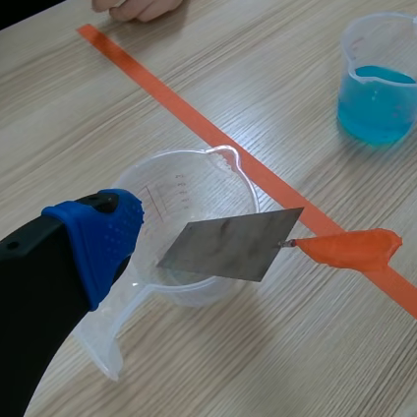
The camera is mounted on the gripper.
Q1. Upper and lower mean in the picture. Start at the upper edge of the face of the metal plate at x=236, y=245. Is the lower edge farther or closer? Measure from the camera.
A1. Closer

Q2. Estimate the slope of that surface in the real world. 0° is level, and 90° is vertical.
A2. 51°

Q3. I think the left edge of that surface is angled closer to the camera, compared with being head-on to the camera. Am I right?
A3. No

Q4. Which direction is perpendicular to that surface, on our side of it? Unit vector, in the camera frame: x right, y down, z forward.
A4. x=-0.73, y=-0.62, z=-0.29

